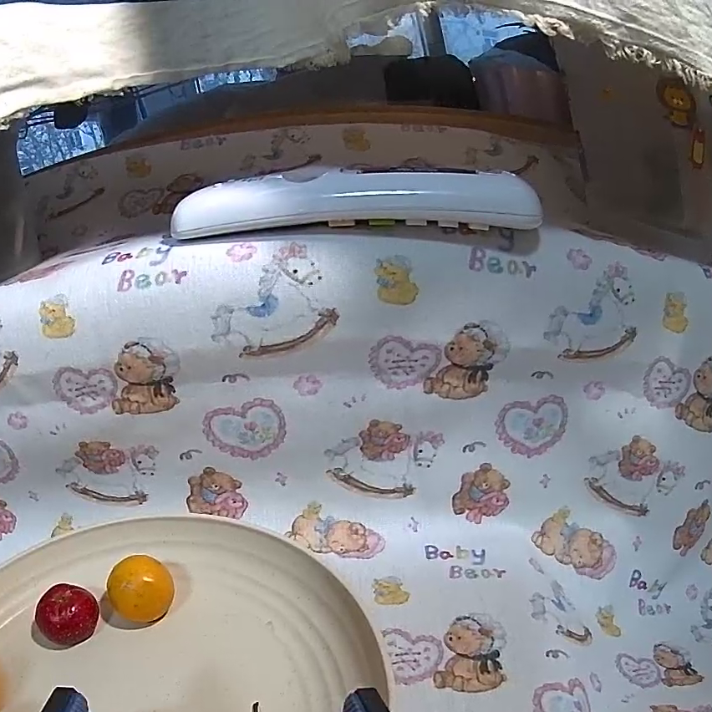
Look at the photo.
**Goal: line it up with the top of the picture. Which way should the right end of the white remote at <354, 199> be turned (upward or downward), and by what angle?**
turn it downward by 2 deg

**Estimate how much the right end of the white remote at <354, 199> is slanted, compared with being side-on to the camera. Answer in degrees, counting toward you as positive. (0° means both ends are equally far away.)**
3

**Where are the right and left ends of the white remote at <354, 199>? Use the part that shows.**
<543, 208> and <166, 222>

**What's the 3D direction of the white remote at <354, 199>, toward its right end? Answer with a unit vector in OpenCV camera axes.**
x=1.00, y=-0.02, z=-0.07

